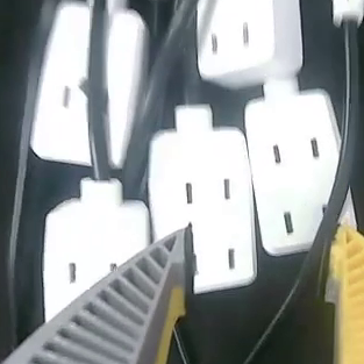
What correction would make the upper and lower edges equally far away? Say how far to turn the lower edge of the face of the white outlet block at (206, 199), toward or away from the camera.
turn it 3 degrees away from the camera

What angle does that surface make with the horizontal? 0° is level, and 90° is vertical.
9 degrees

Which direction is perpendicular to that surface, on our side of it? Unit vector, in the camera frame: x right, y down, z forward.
[-0.02, -0.09, -1.00]

